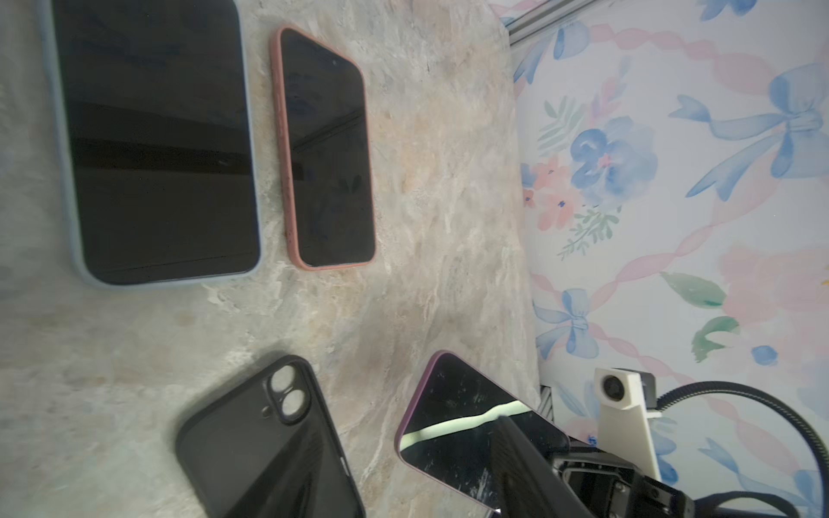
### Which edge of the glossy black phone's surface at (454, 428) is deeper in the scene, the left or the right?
right

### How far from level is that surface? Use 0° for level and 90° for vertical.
25°

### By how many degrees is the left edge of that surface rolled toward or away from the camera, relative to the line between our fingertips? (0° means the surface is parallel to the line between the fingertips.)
25° toward

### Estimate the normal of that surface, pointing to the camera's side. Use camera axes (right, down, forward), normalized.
x=0.45, y=-0.13, z=-0.88

